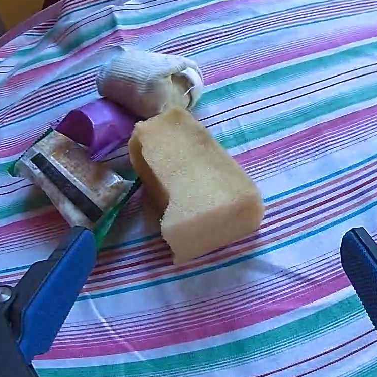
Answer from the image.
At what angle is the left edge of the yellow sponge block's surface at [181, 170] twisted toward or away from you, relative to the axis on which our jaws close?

7 degrees toward

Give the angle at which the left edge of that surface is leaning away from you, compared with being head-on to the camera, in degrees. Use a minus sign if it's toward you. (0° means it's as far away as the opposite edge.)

-3

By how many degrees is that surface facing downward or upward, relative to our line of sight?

32 degrees up

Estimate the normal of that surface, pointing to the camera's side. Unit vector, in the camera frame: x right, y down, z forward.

[0.05, -0.48, -0.87]

